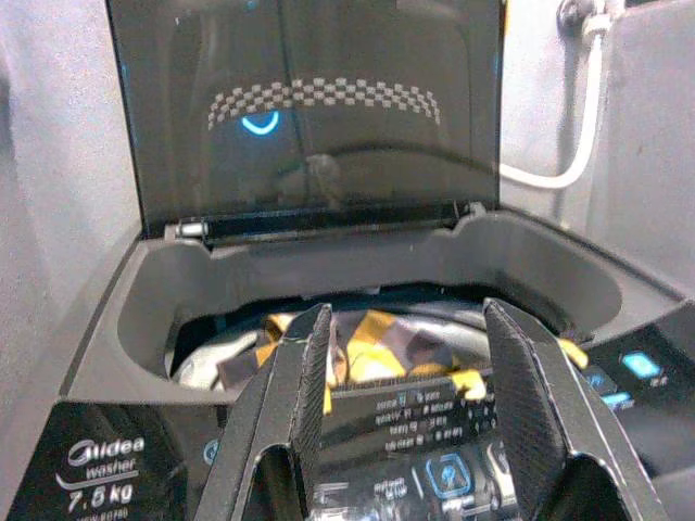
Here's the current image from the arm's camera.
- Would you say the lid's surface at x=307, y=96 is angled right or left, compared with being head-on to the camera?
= right
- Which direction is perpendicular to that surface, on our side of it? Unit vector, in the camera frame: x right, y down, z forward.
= (0.27, 0.37, -0.89)
